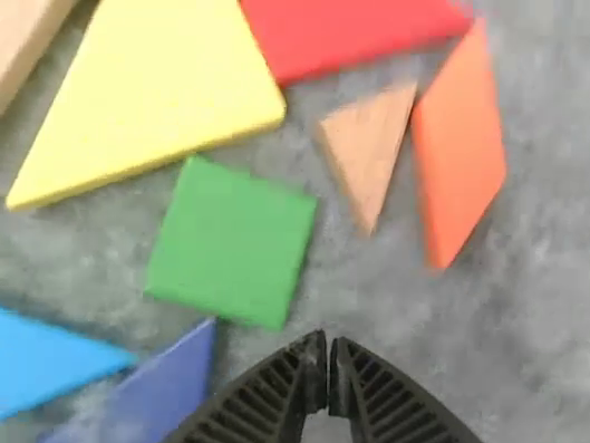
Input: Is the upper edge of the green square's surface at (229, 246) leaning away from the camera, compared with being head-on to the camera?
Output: yep
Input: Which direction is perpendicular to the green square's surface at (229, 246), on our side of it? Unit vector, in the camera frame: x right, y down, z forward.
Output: x=0.19, y=-0.19, z=-0.96
